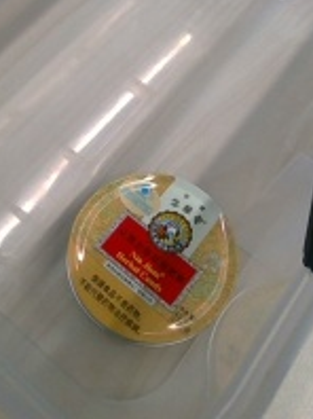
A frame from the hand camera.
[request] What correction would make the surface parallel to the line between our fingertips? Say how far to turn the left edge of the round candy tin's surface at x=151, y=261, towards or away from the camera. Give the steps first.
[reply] Normal (right, down, forward): x=0.12, y=-0.28, z=-0.95
Line between the fingertips: x=0.99, y=-0.01, z=0.12
Result: 0°.
